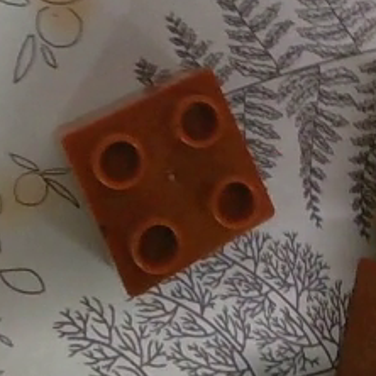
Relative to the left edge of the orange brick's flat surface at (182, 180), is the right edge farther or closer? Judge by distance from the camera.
Farther
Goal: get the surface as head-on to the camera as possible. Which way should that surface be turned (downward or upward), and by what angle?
Turn it upward by 7°
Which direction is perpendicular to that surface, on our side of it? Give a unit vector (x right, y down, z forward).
x=0.18, y=0.12, z=-0.98
